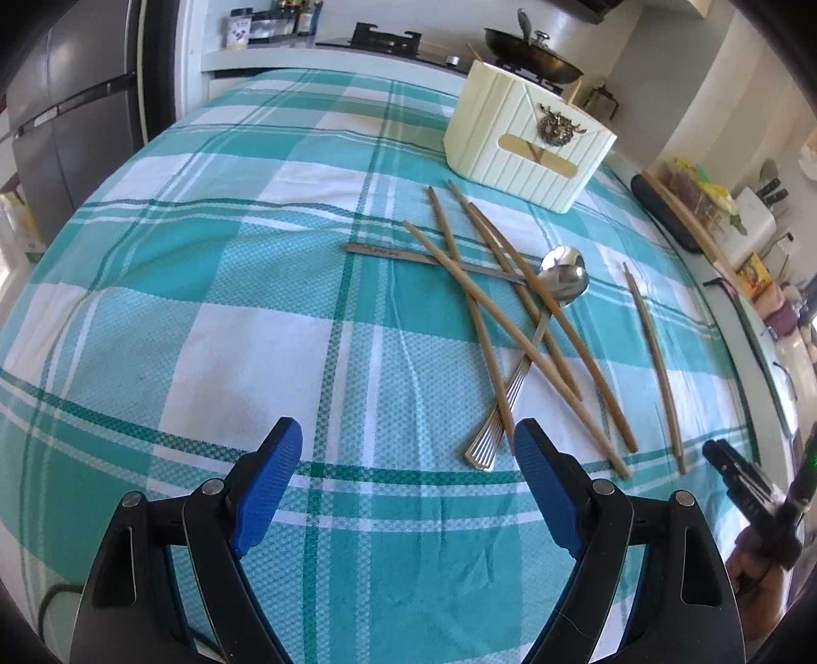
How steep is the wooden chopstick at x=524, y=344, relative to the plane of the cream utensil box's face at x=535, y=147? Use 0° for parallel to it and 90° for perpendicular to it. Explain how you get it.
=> Ends: upper x=404, y=220; lower x=629, y=477
Axis, lower to upper (right, down, forward): x=-0.64, y=-0.73, z=0.24
Other normal: x=-0.05, y=0.83, z=-0.56
Result: 45°.
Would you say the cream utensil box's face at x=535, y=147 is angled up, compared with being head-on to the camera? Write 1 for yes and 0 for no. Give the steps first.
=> Normal (right, down, forward): x=-0.05, y=0.83, z=-0.56
Result: 0
